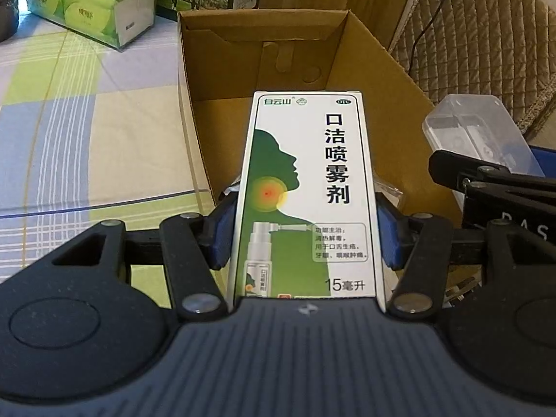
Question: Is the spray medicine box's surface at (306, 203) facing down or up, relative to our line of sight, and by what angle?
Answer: 31° up

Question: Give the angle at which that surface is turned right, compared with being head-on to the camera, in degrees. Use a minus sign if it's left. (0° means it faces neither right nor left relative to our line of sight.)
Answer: -1

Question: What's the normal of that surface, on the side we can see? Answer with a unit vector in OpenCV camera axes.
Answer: [-0.07, -0.50, -0.86]

